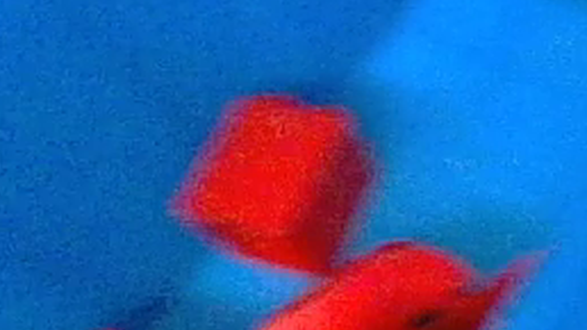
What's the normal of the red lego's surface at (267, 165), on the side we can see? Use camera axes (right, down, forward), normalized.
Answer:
(-0.36, -0.47, -0.81)
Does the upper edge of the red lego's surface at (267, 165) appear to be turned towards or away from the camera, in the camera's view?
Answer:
away
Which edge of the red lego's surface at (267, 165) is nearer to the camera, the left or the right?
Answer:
right
